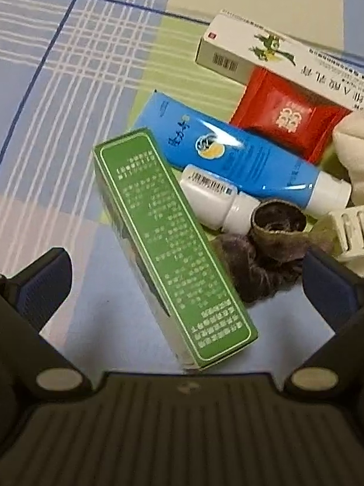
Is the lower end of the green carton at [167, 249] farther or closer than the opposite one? closer
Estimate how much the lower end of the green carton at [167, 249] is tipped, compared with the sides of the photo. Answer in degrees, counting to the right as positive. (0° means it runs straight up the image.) 27
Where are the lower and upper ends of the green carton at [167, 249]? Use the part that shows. [224, 358] and [114, 138]
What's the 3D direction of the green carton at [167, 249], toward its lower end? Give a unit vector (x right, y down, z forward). x=0.44, y=0.88, z=-0.18
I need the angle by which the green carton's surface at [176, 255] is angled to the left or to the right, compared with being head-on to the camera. right by 4°
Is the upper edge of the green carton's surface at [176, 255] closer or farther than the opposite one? farther
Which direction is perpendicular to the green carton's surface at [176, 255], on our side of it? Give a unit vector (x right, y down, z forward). x=0.08, y=-0.25, z=-0.96
